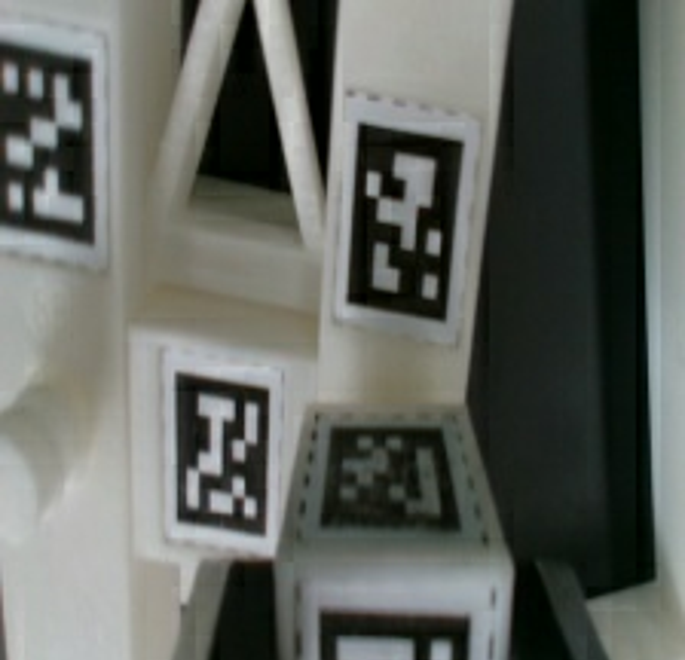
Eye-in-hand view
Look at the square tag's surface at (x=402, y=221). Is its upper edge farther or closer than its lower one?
Closer
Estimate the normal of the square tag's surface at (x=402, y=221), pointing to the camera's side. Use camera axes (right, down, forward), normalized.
(-0.08, 0.29, -0.95)
